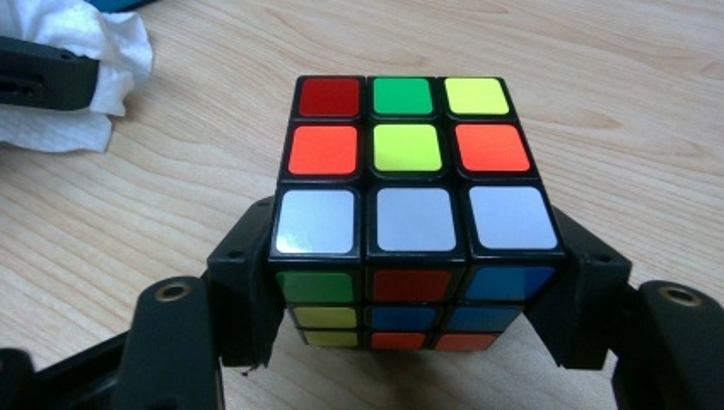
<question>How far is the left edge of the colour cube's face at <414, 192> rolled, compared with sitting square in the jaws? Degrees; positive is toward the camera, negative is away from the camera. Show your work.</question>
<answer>Normal (right, down, forward): x=0.01, y=-0.54, z=-0.84
Line between the fingertips: x=1.00, y=0.01, z=0.01
Result: 0</answer>
